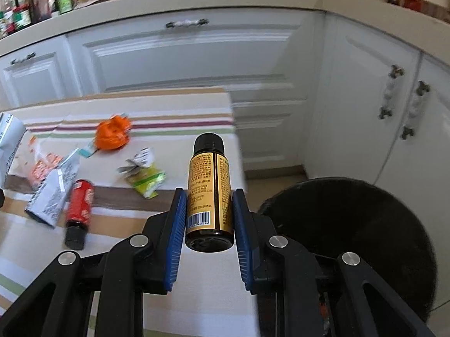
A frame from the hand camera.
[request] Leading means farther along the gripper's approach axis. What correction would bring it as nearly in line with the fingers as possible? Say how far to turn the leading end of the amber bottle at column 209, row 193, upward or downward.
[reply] turn it down by 27 deg
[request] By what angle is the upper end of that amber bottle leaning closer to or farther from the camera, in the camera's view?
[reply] farther by 37 deg
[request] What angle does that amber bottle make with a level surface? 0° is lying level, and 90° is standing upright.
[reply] 6 deg
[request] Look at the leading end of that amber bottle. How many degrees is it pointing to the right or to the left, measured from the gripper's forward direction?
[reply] left by 1 deg
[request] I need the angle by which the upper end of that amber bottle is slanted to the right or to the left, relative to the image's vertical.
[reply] left by 1 deg
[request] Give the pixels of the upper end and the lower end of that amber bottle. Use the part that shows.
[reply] column 209, row 133 and column 210, row 252
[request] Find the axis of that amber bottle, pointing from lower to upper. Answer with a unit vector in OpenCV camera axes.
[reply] [-0.05, -0.76, 0.65]
